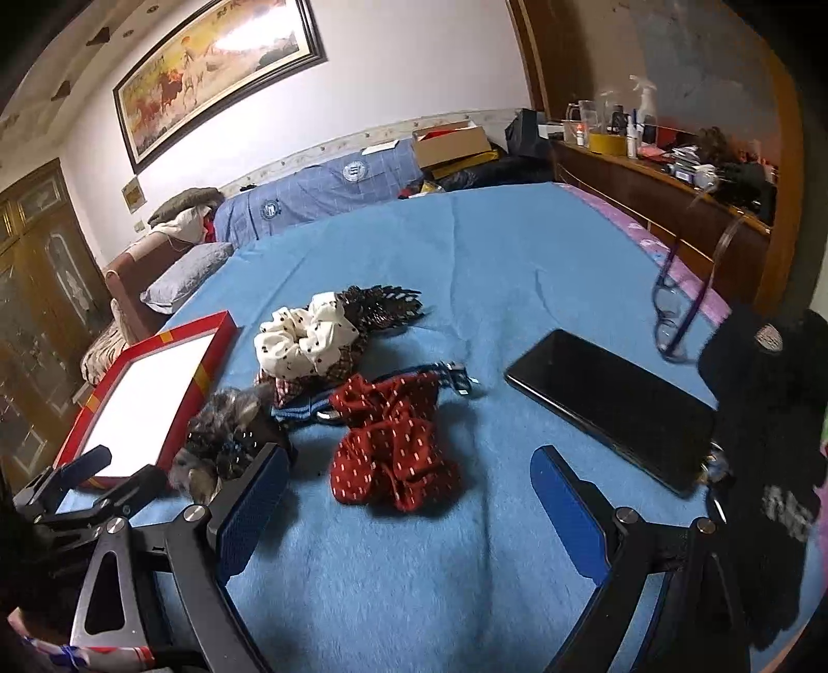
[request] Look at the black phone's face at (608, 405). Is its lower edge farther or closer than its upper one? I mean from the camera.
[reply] Closer
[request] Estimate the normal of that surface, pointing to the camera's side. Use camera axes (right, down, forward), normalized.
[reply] [-0.23, -0.77, -0.59]
